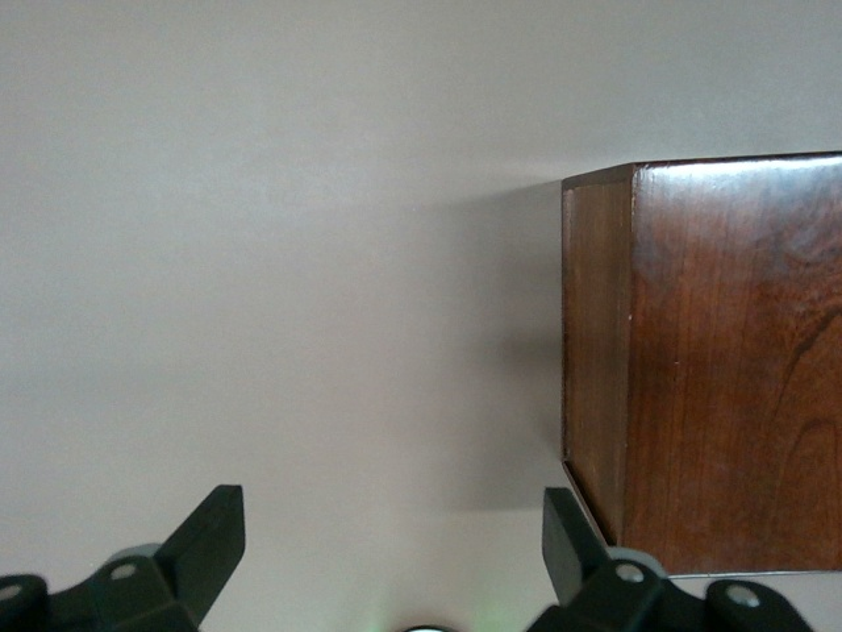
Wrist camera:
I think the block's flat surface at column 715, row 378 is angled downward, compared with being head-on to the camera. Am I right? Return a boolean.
True
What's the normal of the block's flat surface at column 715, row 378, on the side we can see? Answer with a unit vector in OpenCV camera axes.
[-0.02, 0.19, -0.98]
